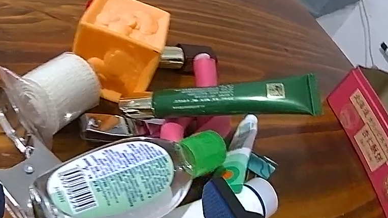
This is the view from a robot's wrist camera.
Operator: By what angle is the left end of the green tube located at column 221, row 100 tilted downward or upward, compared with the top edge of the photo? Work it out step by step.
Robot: Ends: left column 119, row 108; right column 321, row 91
Result: down by 5°
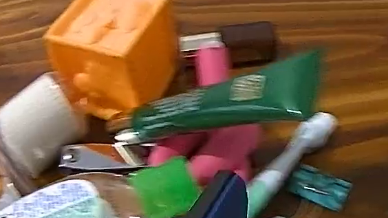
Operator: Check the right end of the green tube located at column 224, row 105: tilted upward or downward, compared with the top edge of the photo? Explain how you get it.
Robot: Ends: right column 329, row 82; left column 120, row 128
Result: up
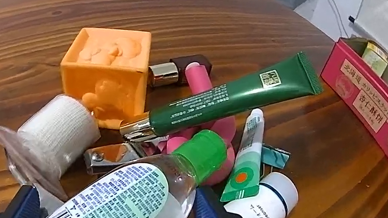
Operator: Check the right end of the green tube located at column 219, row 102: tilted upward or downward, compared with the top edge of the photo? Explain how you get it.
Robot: Ends: right column 316, row 68; left column 120, row 134
Result: up
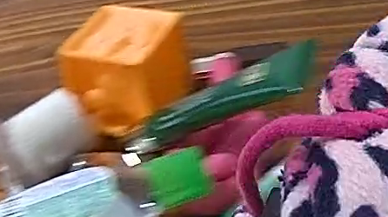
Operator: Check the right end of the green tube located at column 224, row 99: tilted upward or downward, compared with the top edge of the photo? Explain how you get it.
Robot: Ends: right column 322, row 55; left column 127, row 144
Result: up
